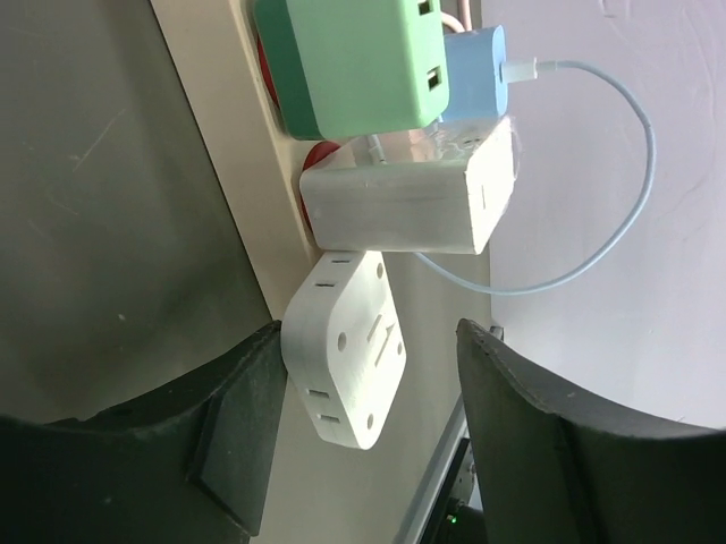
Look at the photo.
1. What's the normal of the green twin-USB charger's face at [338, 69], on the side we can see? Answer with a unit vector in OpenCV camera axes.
x=-0.39, y=0.53, z=-0.75
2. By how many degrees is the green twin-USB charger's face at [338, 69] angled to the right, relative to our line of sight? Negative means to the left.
-26
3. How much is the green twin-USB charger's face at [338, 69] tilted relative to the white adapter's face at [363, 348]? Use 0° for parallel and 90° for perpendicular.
89°
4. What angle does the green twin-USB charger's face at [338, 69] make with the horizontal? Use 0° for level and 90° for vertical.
88°
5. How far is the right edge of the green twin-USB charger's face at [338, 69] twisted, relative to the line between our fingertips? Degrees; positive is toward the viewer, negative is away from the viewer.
22
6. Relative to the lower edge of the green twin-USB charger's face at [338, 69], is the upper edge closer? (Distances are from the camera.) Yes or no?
yes
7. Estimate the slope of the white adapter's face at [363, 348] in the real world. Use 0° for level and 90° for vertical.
1°
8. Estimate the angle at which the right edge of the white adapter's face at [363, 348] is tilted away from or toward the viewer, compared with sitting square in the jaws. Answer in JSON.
{"direction": "away", "degrees": 65}
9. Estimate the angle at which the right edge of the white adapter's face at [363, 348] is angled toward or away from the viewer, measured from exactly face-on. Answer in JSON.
{"direction": "away", "degrees": 64}
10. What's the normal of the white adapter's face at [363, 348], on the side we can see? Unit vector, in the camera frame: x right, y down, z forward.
x=0.89, y=0.04, z=-0.45
